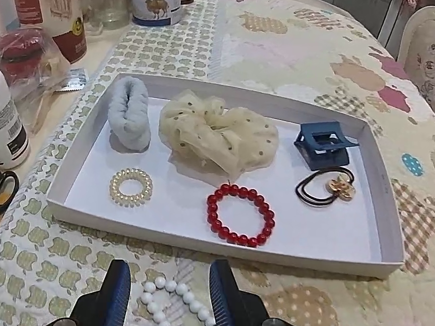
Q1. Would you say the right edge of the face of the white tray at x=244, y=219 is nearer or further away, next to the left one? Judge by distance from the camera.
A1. Further away.

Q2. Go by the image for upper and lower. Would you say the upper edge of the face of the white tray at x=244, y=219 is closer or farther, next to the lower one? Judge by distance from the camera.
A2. Farther.

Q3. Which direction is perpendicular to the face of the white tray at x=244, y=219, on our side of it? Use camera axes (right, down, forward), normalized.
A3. x=0.15, y=-0.66, z=-0.74

